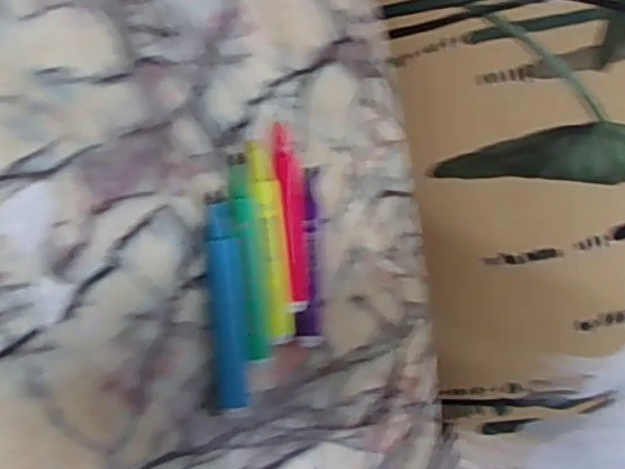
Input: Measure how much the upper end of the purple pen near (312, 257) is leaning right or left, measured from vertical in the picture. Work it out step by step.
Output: Ends: upper (310, 169); lower (314, 345)
Result: Left by 1°.
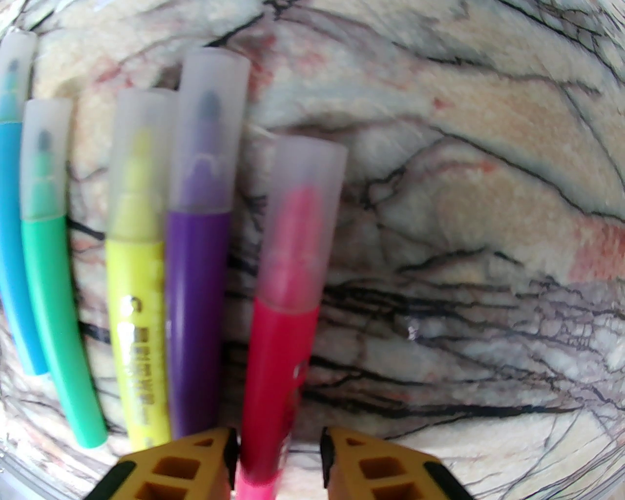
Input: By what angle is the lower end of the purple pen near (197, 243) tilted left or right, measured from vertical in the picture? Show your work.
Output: Ends: lower (199, 440); upper (218, 48)
Result: Left by 3°.
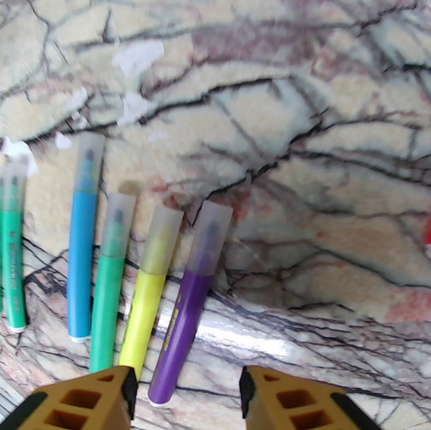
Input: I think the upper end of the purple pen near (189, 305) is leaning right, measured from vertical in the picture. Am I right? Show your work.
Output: Ends: upper (219, 202); lower (157, 404)
Result: Yes.
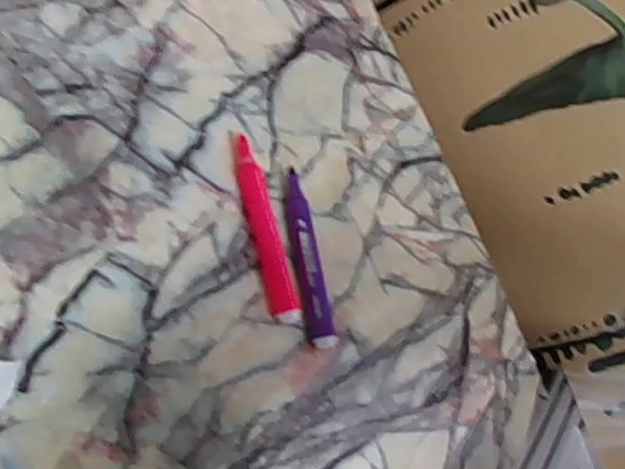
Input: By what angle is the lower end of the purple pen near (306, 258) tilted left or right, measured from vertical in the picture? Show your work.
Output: Ends: lower (325, 346); upper (289, 169)
Result: Right by 12°.
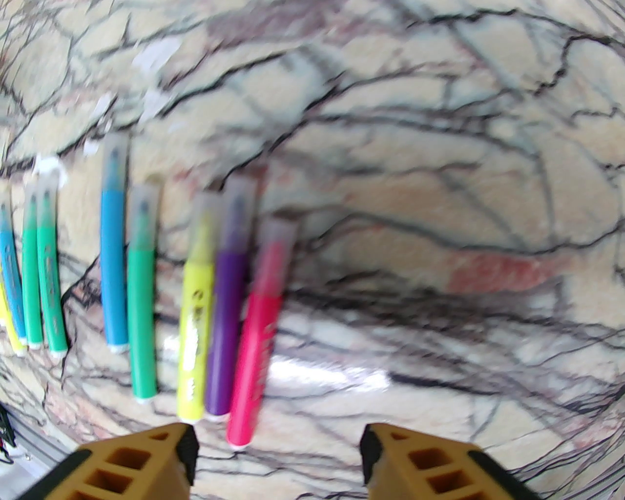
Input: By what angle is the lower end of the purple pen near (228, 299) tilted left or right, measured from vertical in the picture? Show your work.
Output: Ends: lower (217, 421); upper (244, 175)
Result: Left by 6°.
